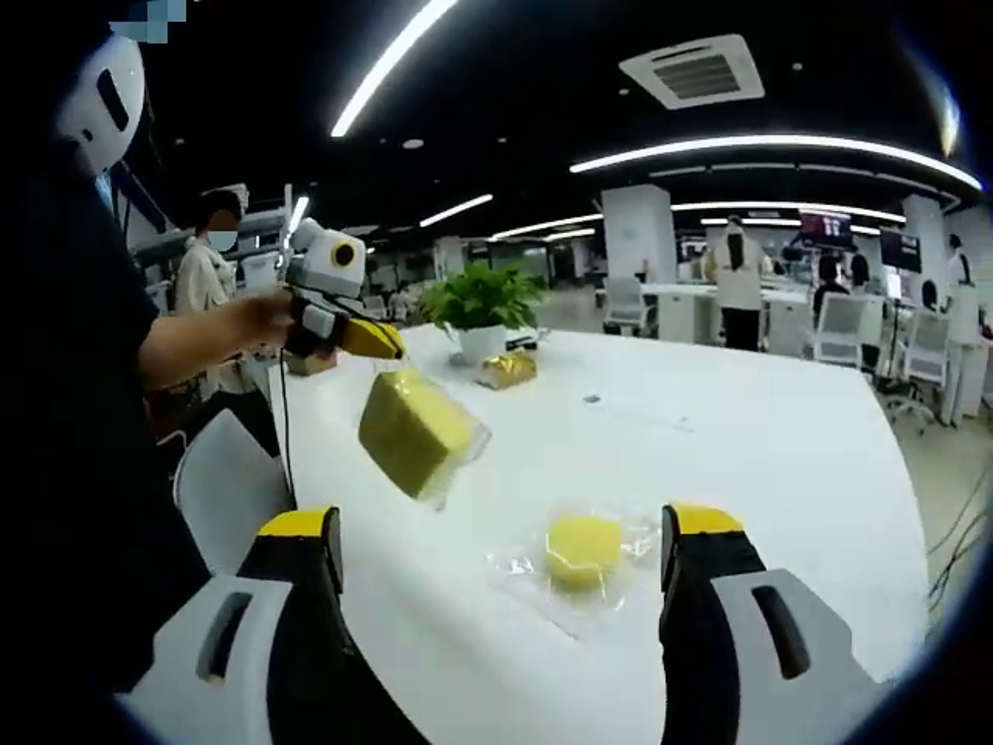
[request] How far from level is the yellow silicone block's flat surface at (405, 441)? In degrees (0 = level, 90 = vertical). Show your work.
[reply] Normal (right, down, forward): (-0.49, -0.02, -0.87)
Up: (-0.13, -0.95, -0.29)
Result: 70°
